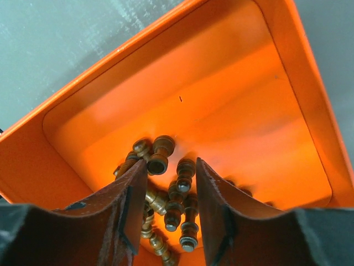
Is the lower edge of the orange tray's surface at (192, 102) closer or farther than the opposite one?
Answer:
farther
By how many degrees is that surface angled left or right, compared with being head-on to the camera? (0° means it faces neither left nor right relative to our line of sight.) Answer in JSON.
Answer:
{"direction": "left", "degrees": 3}
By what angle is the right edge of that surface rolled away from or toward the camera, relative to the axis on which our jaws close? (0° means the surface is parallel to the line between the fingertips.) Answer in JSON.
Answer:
{"direction": "toward", "degrees": 7}
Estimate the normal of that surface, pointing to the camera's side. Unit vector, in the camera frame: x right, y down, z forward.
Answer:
[-0.11, 0.43, -0.89]
